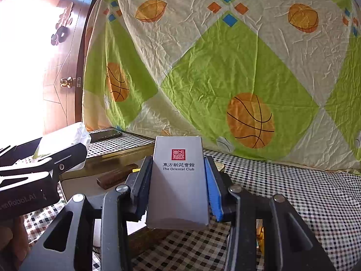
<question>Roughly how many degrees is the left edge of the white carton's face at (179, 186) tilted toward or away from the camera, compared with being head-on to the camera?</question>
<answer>0°</answer>
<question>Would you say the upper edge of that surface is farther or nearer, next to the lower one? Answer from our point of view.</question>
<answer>farther</answer>
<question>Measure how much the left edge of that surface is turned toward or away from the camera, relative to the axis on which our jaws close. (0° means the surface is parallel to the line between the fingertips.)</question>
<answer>1° away from the camera</answer>
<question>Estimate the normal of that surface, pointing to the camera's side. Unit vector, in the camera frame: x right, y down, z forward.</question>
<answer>(0.00, -0.66, -0.76)</answer>
